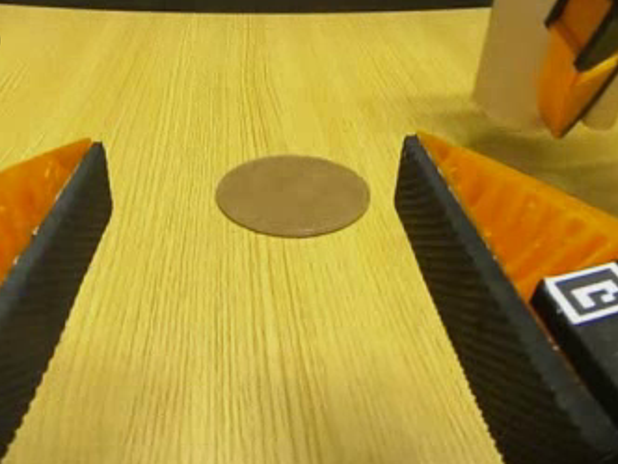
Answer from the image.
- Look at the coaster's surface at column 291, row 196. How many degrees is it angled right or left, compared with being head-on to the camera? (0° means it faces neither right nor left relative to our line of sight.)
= Right by 4 degrees.
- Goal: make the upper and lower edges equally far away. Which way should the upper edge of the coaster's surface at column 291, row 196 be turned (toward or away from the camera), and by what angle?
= Turn it toward the camera by 49 degrees.
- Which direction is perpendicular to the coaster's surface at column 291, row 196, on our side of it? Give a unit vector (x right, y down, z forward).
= [0.06, -0.71, -0.70]
